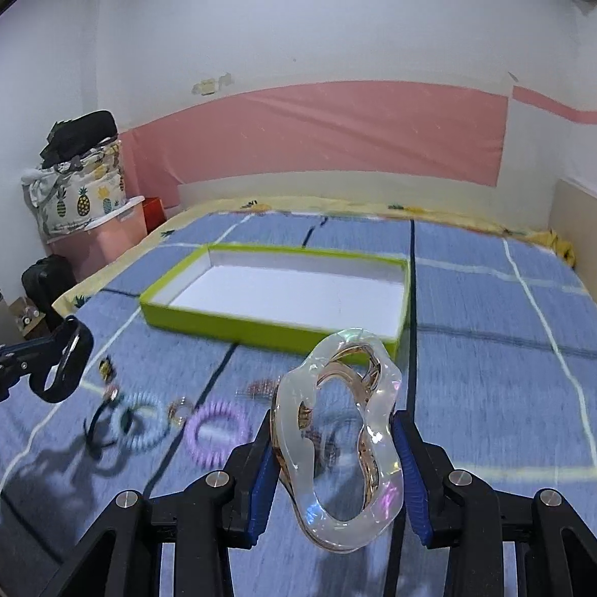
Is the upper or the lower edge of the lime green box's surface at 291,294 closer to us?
the lower edge
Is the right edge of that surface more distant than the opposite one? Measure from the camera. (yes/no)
no
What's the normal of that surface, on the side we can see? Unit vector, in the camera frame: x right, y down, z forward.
[-0.08, -0.83, -0.55]
